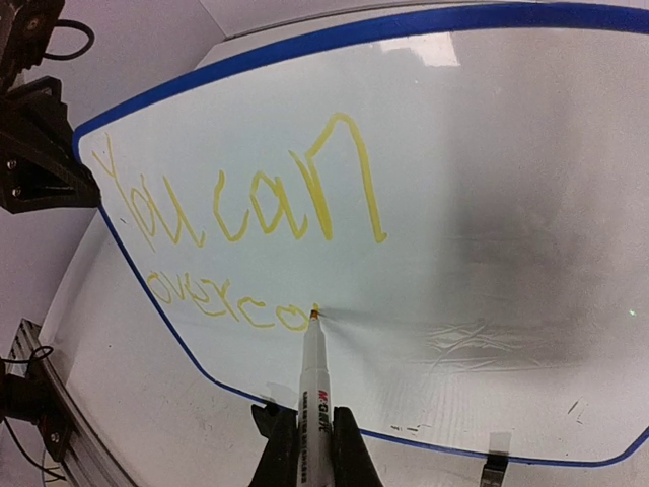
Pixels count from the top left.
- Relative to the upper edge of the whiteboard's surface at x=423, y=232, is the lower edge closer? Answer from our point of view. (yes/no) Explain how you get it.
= Normal (right, down, forward): x=-0.41, y=0.57, z=-0.72
Result: no
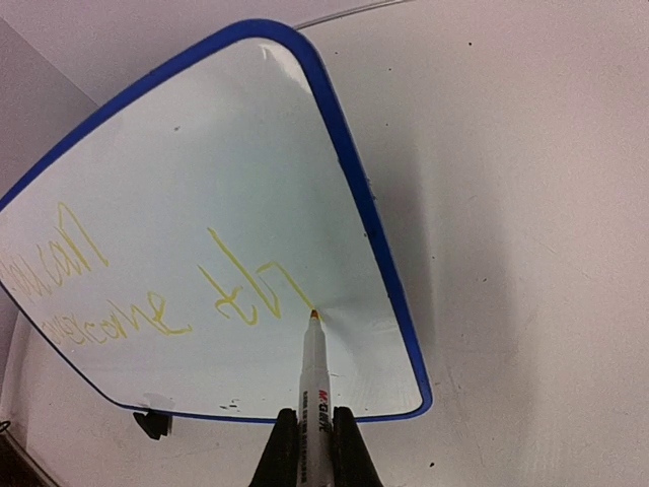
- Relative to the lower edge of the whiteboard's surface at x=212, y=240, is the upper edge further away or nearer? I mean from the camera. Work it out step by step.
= Normal (right, down, forward): x=-0.15, y=0.57, z=-0.81
Result: nearer
